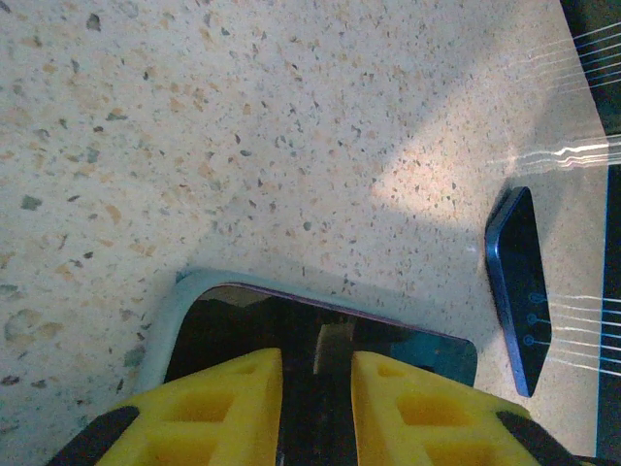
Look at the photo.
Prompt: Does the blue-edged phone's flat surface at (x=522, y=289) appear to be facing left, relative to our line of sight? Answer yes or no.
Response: no

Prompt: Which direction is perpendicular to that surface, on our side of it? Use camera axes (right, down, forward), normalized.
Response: x=0.68, y=0.03, z=-0.73

